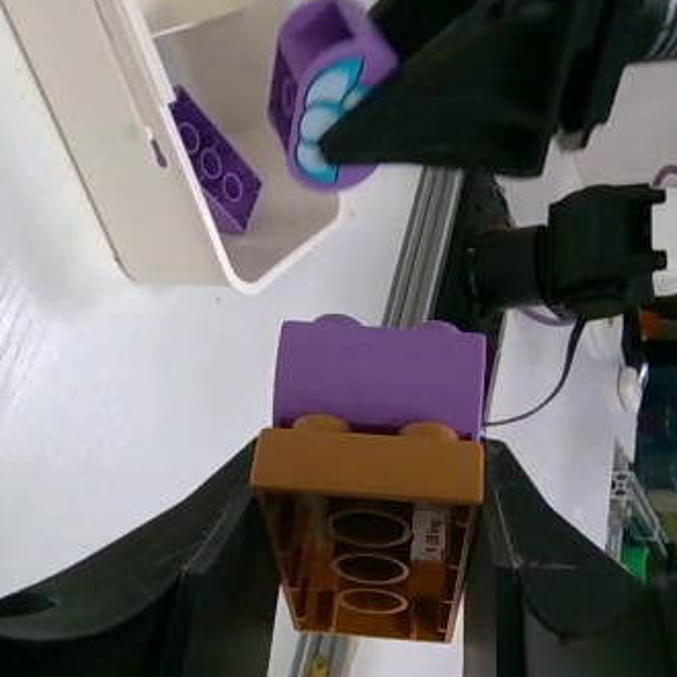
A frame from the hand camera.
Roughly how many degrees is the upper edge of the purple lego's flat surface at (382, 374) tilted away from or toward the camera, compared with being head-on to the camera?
away by 12°
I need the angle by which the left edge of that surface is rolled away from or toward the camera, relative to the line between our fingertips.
away by 1°
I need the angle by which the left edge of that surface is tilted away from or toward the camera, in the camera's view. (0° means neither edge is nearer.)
away by 1°
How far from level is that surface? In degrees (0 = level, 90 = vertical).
61°
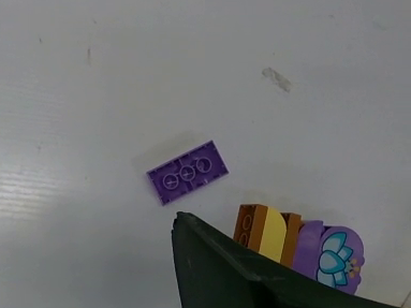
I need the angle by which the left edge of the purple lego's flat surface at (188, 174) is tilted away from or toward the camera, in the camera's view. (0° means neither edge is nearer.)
toward by 16°
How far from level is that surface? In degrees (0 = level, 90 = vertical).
3°
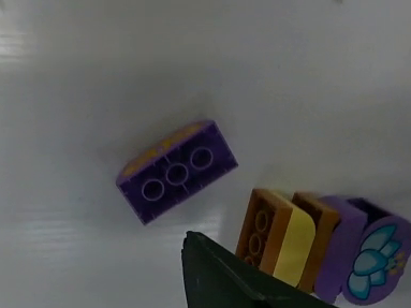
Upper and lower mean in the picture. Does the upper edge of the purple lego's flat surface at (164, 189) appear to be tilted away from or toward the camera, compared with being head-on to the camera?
toward
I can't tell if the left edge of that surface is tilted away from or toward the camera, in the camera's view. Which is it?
toward
